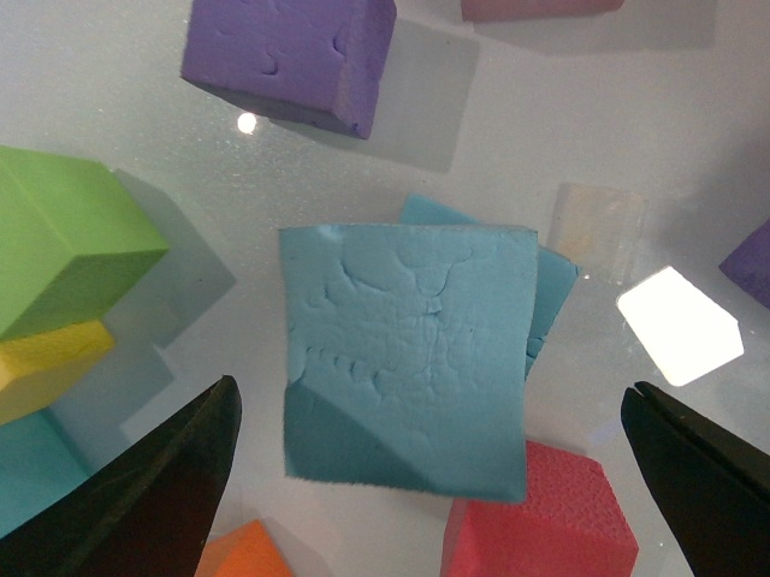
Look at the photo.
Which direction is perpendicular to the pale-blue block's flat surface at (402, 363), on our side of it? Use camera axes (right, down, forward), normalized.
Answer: [-0.18, 0.09, -0.98]
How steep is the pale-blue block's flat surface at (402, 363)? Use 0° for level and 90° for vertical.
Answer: 1°
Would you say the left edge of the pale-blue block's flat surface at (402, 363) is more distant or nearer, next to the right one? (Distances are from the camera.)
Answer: more distant
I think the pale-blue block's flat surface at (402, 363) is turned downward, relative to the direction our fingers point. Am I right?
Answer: no
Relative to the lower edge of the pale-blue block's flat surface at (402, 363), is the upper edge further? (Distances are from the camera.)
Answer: no
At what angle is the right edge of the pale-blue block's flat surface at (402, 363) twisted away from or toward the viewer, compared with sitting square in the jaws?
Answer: toward by 11°
